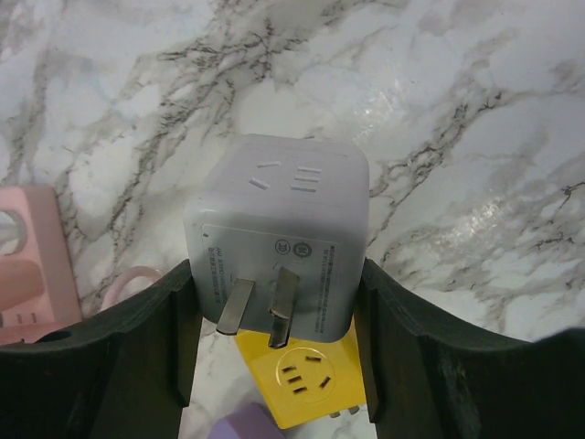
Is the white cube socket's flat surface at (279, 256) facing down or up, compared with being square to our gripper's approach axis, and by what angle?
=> 19° up.
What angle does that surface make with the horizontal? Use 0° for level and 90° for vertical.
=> 22°.
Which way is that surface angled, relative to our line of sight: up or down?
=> Down.
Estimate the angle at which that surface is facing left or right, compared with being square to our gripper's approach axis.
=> 10° left.
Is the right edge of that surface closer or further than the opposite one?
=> Closer.
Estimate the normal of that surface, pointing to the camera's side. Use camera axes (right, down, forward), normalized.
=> x=-0.16, y=0.50, z=-0.85
